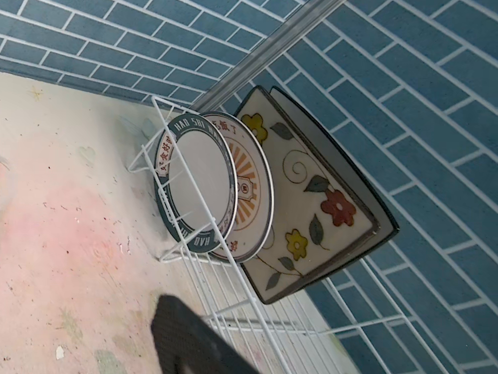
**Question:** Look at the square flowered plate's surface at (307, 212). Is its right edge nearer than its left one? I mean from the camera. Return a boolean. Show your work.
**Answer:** Normal (right, down, forward): [-0.76, 0.08, -0.65]
Result: true

